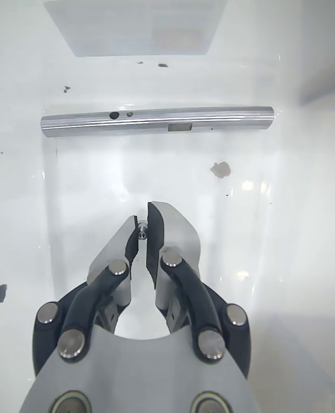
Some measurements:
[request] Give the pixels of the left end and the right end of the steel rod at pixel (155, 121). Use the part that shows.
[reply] (41, 128) and (274, 117)
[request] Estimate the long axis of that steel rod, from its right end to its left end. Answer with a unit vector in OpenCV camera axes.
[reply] [-1.00, 0.04, -0.06]
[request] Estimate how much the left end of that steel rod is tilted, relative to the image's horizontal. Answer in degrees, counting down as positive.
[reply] 3
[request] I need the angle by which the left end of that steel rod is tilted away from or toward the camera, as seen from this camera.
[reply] 1 deg toward.
